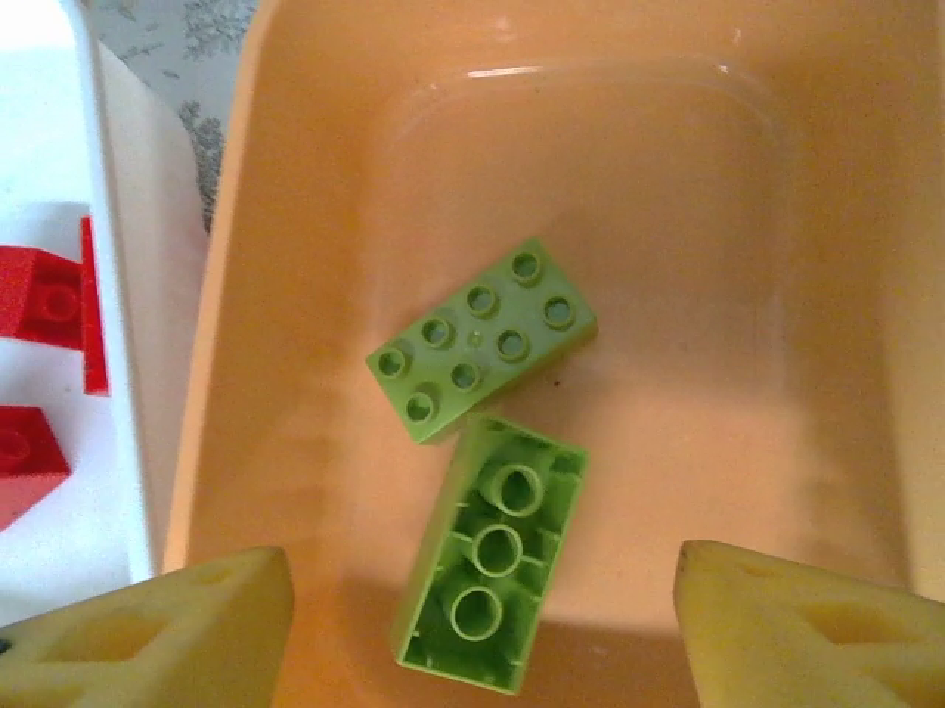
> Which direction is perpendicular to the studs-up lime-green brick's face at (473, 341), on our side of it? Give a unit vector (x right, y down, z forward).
(-0.23, -0.14, -0.96)
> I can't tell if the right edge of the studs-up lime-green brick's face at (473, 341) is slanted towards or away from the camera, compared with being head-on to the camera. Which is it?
Towards the camera
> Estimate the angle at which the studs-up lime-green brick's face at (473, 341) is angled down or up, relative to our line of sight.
Up by 10 degrees
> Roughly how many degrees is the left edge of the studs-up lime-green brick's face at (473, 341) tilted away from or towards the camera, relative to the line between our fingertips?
Away from the camera by 13 degrees
